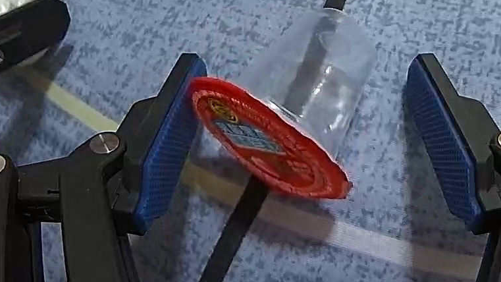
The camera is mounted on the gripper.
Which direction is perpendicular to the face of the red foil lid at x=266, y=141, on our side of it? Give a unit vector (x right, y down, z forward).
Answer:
x=-0.48, y=0.72, z=-0.49
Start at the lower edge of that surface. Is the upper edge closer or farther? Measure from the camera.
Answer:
Closer
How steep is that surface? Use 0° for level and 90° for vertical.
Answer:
66 degrees
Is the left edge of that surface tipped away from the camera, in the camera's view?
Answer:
Yes
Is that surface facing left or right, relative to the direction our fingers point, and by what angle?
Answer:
Left by 24 degrees
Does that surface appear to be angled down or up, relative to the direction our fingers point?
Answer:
Down
